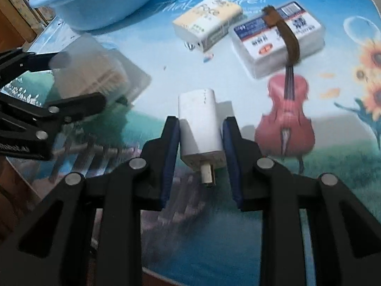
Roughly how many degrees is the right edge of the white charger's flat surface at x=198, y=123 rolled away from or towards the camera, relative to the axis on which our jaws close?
13° towards
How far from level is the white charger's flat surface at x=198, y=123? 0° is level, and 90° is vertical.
1°
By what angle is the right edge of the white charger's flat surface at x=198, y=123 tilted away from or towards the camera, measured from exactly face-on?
15° towards
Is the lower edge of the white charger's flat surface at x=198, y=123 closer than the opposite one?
yes
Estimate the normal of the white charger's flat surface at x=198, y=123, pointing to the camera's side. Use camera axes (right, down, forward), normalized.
(-0.26, -0.34, -0.90)
